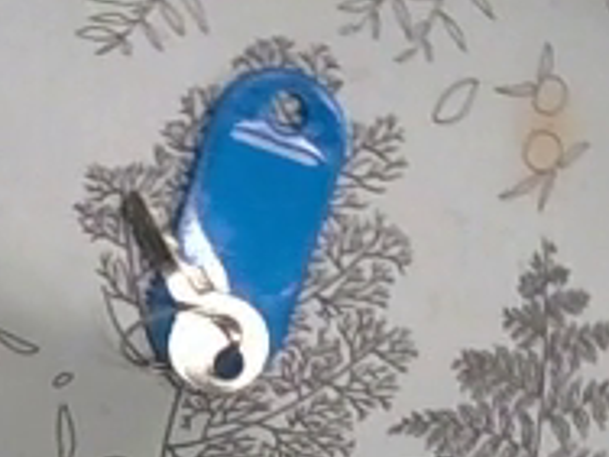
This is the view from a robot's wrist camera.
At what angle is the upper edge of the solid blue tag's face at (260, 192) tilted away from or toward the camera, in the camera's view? 0°
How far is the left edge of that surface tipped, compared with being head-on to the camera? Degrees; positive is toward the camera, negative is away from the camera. 18
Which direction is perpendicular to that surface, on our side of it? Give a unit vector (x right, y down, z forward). (0.34, 0.02, -0.94)
